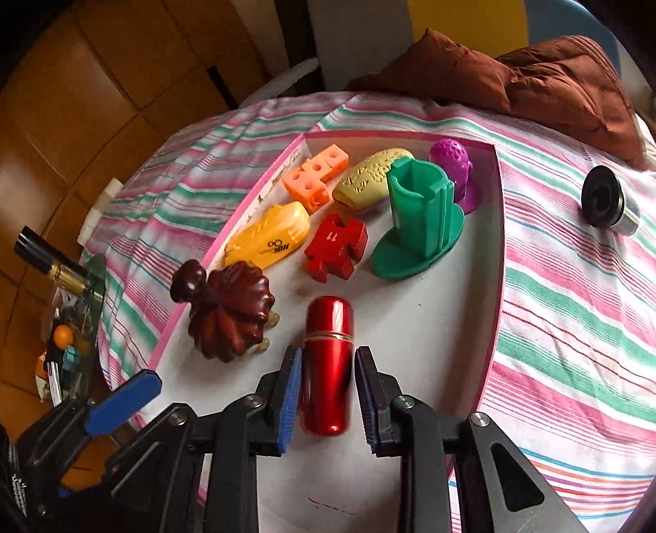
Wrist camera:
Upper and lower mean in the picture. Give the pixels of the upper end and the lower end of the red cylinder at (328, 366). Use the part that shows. (332, 296) and (323, 435)
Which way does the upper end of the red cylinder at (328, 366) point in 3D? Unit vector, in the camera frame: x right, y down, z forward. x=0.06, y=-0.90, z=0.43
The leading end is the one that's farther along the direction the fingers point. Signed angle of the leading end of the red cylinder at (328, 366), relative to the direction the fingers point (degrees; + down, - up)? -54
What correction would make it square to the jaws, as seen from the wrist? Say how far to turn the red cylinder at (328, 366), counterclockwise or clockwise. turn it counterclockwise by 4 degrees
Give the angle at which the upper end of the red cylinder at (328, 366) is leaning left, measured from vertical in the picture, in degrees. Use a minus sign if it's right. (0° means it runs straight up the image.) -4
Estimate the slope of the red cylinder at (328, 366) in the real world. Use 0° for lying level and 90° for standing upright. 7 degrees
